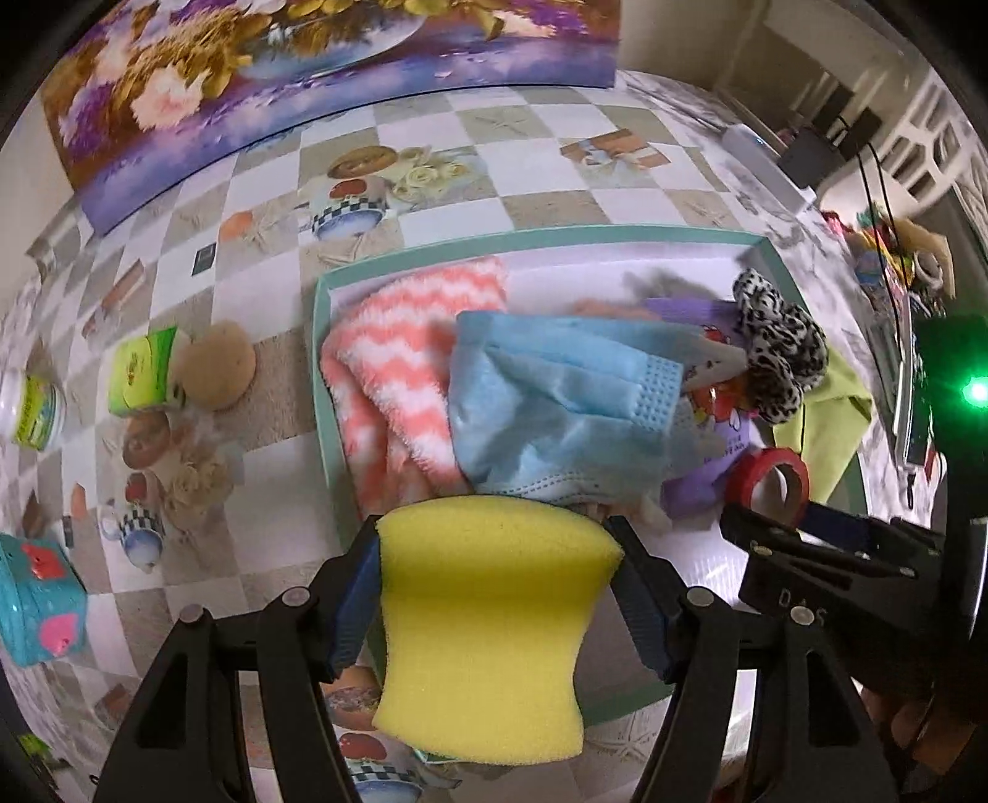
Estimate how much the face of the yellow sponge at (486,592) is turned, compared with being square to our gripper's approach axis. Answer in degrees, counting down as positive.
-30
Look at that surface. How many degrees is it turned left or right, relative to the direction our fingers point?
left by 3 degrees
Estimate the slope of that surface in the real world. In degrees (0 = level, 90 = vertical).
5 degrees
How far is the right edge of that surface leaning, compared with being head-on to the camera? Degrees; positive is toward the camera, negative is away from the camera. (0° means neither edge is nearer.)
3
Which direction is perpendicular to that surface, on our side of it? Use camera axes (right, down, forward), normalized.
(-0.03, -0.30, -0.95)
